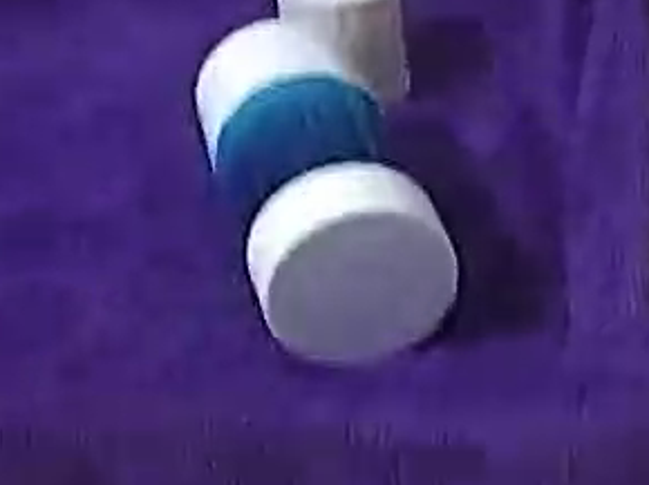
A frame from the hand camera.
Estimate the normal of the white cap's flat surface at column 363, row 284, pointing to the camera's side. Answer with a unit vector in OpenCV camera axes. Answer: [0.23, 0.53, -0.81]
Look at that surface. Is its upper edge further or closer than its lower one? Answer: Closer
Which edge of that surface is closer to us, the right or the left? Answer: The left edge
